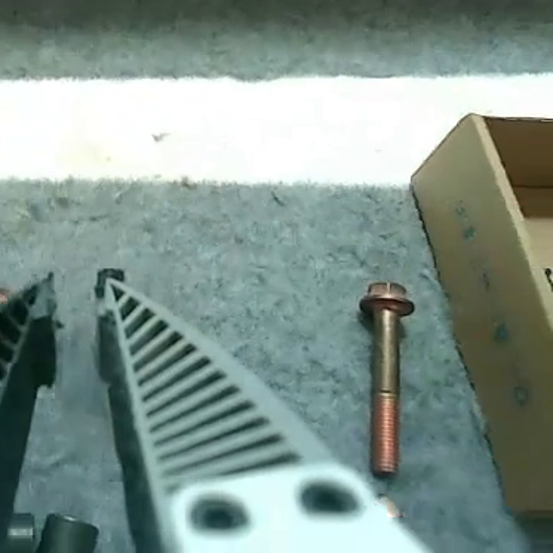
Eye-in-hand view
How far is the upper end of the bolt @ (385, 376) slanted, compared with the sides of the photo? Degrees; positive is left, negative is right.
-1
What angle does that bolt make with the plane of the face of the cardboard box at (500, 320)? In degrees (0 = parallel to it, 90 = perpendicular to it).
13 degrees
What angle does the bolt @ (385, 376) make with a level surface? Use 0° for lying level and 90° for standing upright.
5 degrees
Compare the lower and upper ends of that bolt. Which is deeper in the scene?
the upper end
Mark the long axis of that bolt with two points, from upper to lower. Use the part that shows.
(387, 282) and (383, 476)
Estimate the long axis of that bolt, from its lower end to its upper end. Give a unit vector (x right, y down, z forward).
[0.11, -0.87, 0.47]
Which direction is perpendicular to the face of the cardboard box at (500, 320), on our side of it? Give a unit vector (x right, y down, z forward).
[-0.94, -0.05, -0.34]
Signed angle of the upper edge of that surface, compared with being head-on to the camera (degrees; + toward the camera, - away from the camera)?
-2
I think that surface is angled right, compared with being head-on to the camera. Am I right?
nope
